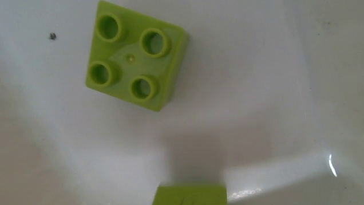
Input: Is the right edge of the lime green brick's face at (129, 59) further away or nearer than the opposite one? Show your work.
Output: Normal (right, down, forward): x=-0.16, y=0.24, z=-0.96
Result: Nearer.
